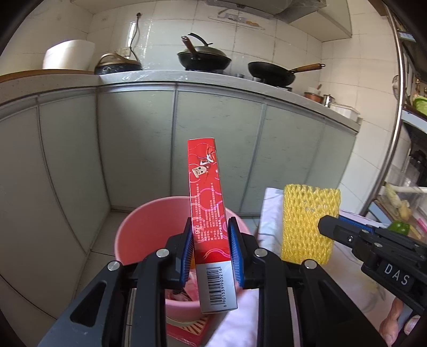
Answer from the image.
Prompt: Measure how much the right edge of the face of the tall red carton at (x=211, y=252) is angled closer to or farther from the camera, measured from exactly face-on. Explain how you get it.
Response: Normal (right, down, forward): x=0.01, y=-0.49, z=-0.87
Result: 0 degrees

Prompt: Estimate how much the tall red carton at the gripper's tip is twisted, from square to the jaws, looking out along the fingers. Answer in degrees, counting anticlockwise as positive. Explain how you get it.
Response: Ends: upper (x=200, y=138); lower (x=220, y=312)
Axis, lower to upper (right, down, forward): x=-0.12, y=-0.86, z=0.50
Fingers: x=-0.02, y=-0.22, z=0.98
Result: 9

